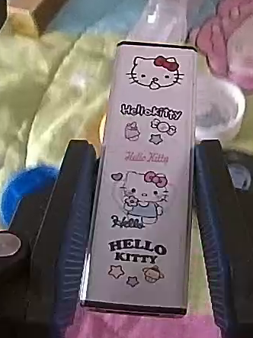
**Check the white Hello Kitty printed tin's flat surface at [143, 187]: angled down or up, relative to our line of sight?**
Up.

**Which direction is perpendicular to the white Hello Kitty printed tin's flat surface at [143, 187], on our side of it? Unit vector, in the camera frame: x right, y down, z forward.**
(-0.02, -0.38, -0.92)

